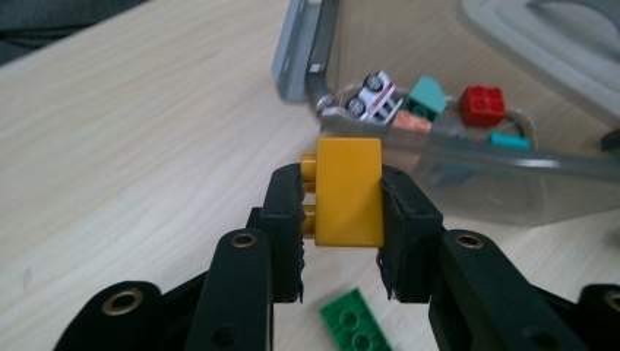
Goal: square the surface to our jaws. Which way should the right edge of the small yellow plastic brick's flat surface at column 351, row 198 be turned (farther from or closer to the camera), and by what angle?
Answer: turn it 2 degrees farther from the camera
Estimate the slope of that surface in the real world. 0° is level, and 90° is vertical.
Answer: 15 degrees
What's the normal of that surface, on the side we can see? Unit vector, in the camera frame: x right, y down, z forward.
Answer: (-0.03, -0.18, -0.98)
